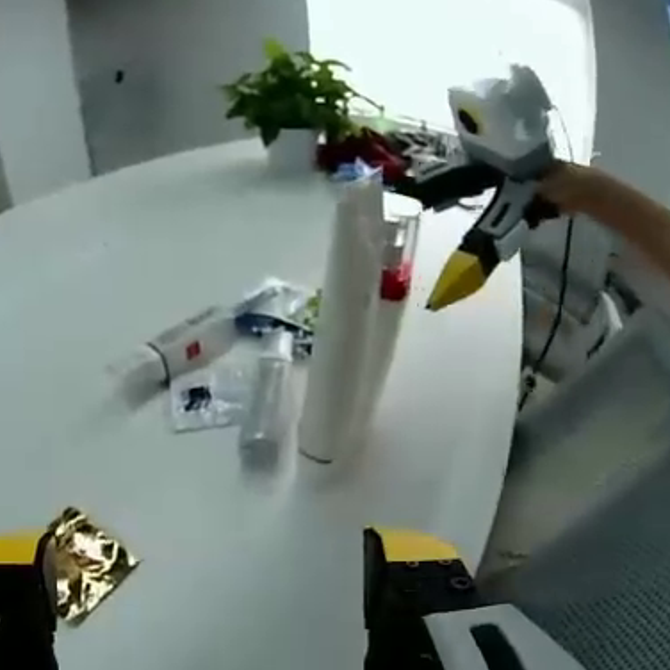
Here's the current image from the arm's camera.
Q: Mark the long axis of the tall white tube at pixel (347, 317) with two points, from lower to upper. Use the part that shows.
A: (317, 461) and (363, 171)
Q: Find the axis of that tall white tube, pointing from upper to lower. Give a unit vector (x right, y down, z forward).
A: x=-0.14, y=0.81, z=0.57
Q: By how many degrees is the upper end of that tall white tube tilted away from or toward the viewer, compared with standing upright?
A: 1° away
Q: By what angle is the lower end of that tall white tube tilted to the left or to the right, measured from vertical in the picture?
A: 9° left
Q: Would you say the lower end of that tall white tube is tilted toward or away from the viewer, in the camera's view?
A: away
